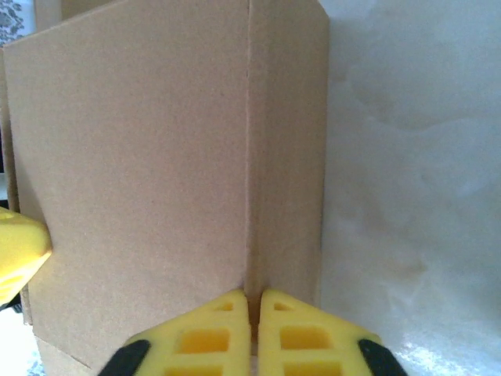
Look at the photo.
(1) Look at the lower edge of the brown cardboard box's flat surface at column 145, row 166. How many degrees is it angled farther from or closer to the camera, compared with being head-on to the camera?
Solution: 7° farther.
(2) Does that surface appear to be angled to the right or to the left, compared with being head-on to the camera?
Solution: Left.
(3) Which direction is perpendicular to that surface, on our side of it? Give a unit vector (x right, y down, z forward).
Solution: x=-0.53, y=0.13, z=-0.84
